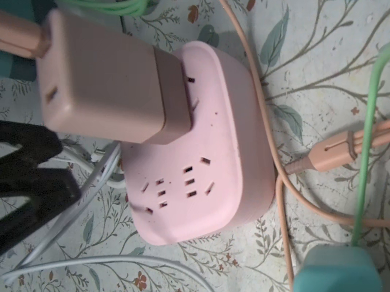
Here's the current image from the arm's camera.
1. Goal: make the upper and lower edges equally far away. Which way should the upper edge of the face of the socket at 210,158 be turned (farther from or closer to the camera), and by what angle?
Turn it 5 deg closer to the camera.
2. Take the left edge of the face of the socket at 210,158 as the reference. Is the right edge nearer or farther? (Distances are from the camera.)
Nearer.
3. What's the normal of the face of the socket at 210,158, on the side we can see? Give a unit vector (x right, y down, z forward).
x=-0.79, y=-0.08, z=-0.60
